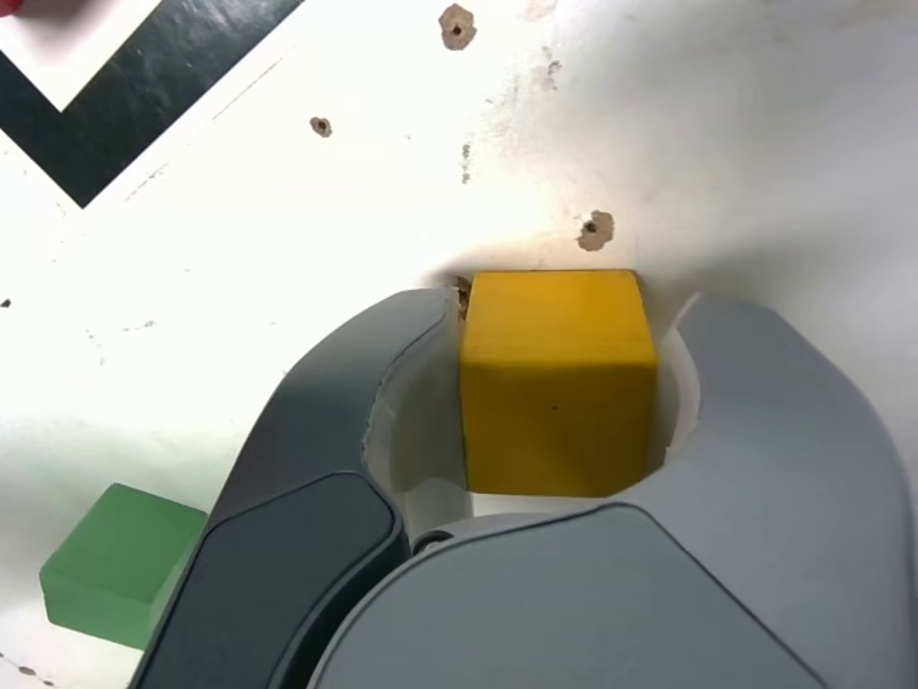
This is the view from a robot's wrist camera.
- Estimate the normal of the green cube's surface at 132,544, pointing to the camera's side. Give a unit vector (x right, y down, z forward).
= x=0.30, y=-0.74, z=-0.61
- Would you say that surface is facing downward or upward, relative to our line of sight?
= up
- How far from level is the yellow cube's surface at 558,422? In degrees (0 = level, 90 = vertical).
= 8 degrees
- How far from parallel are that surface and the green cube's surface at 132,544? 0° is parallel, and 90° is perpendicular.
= 80 degrees
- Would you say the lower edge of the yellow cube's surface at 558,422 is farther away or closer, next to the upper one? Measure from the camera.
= farther away
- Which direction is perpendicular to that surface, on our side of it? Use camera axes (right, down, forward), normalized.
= x=-0.14, y=0.43, z=-0.89
